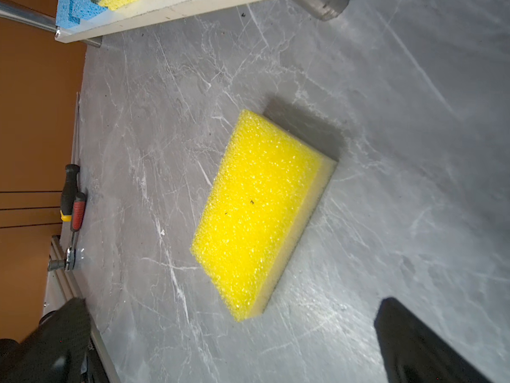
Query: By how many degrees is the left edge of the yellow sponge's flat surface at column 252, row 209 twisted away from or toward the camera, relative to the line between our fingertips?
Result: 45 degrees away from the camera
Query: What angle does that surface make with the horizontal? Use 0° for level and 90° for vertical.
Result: 3 degrees
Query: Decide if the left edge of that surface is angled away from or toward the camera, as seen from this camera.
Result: Away from the camera
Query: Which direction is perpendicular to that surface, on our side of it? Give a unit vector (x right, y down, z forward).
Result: [-0.65, 0.01, -0.76]
